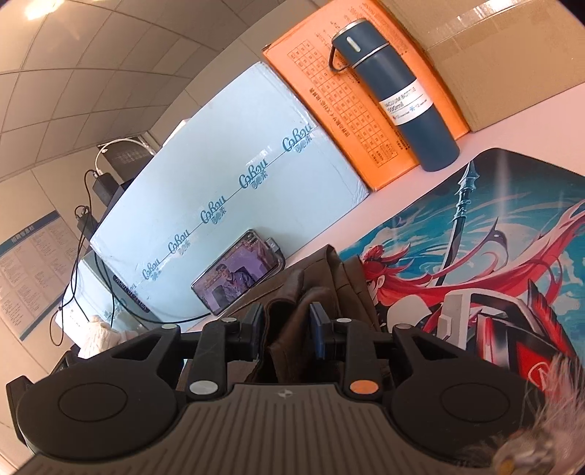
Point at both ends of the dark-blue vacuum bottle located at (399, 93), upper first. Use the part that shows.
(344, 27) and (444, 167)
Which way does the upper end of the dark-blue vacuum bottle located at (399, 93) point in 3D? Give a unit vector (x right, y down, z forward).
x=-0.63, y=-0.72, z=-0.29
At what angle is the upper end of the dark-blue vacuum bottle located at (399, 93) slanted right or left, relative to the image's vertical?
35 degrees left.
